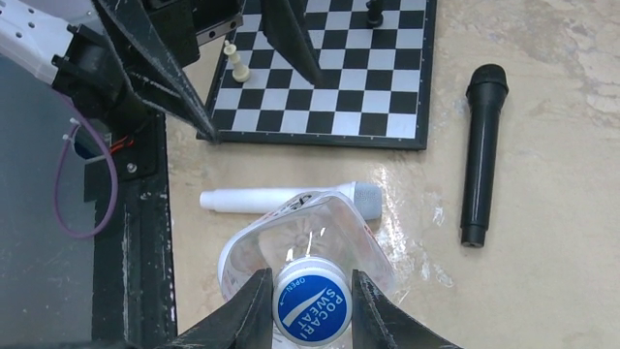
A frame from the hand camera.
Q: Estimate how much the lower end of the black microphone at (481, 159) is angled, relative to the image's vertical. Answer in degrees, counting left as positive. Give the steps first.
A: Ends: lower (471, 246); upper (491, 64)
Result: 6
